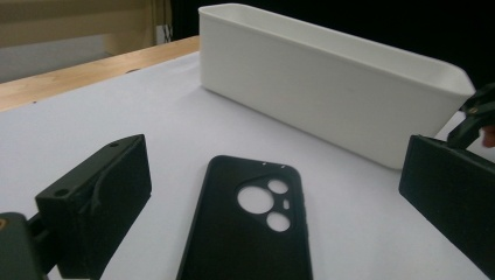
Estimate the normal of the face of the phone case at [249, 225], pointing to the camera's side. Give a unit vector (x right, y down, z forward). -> (0.17, -0.77, -0.61)
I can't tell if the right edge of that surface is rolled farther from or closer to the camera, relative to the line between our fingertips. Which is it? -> farther
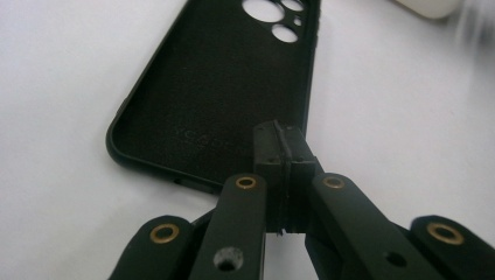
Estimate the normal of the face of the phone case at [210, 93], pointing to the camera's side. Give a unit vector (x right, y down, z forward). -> (0.23, -0.48, -0.84)
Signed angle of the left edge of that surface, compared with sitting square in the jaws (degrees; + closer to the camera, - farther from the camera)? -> 13
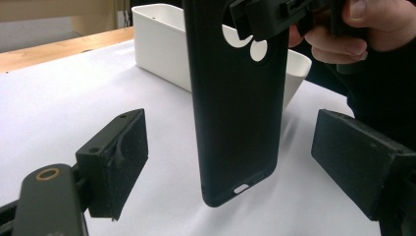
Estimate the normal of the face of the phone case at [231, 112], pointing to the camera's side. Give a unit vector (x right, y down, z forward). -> (0.53, 0.32, -0.79)
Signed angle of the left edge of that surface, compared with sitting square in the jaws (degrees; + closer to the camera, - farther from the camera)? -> 32
